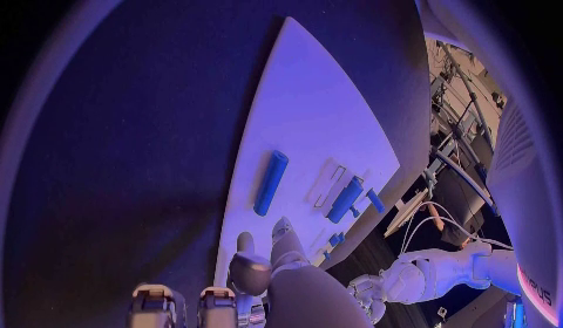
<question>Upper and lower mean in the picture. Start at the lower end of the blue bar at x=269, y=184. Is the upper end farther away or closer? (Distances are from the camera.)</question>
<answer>closer</answer>
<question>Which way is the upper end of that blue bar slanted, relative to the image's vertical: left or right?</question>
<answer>right</answer>
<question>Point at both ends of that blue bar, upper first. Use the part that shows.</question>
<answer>x=281, y=152 and x=258, y=214</answer>
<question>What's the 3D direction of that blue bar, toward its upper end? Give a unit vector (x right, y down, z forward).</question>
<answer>x=0.41, y=-0.85, z=-0.32</answer>
